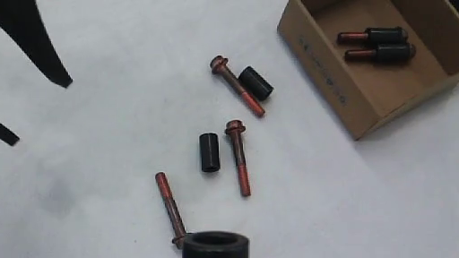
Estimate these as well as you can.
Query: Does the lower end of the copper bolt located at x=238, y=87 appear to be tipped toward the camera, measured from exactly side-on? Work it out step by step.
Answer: Ends: lower x=262, y=115; upper x=213, y=59
Axis, upper to lower (right, down, forward): (0.65, 0.74, -0.16)
Result: Yes.
